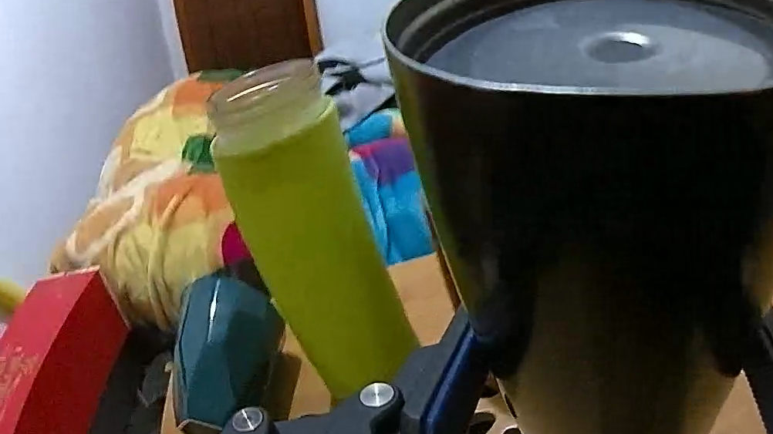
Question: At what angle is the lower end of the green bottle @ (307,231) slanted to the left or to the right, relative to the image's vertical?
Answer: 19 degrees to the right

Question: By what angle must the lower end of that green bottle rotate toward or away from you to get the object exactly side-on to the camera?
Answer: Turn it 28 degrees toward me

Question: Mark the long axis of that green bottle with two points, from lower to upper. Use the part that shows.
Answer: (374,386) and (264,67)

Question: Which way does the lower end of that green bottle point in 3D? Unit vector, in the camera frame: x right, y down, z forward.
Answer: [0.24, 0.86, 0.45]

